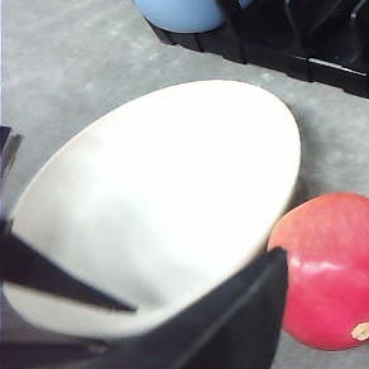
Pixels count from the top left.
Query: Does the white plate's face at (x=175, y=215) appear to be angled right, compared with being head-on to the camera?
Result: No.
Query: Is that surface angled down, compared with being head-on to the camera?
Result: No.
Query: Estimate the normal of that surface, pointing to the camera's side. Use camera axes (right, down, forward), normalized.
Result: (-0.47, -0.54, -0.70)
